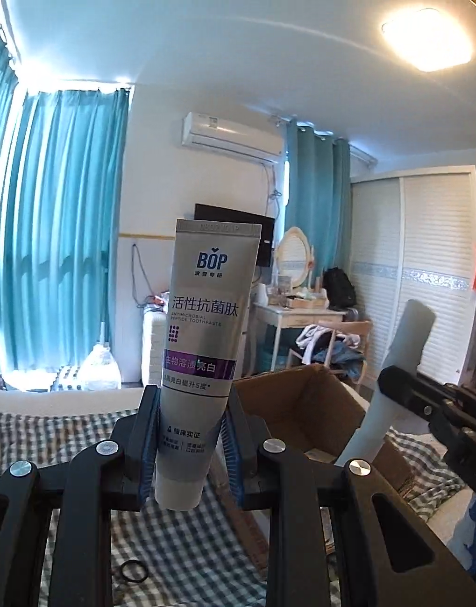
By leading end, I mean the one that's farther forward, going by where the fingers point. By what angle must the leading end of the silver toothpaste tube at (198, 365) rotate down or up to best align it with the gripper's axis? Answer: turn it down by 74°
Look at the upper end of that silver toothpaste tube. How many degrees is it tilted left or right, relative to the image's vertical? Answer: right by 9°
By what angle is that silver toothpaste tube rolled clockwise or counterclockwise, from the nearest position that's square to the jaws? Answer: clockwise by 9°
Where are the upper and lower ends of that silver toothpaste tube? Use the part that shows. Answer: (221, 218) and (173, 510)
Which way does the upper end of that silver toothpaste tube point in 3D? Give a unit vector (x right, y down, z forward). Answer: x=0.15, y=-0.98, z=0.10
